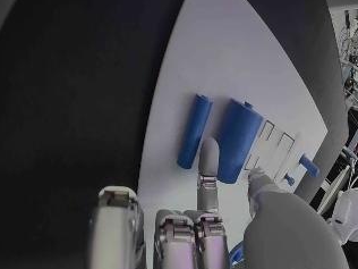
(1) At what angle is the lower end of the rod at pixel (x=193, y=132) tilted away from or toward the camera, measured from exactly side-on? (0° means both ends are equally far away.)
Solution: away from the camera by 17°
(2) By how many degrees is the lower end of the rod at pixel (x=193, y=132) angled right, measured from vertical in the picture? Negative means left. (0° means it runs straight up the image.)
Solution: -17
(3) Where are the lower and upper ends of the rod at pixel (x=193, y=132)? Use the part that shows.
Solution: (x=183, y=168) and (x=204, y=96)
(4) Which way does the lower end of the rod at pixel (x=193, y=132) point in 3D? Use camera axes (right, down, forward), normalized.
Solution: [-0.29, 0.90, 0.33]
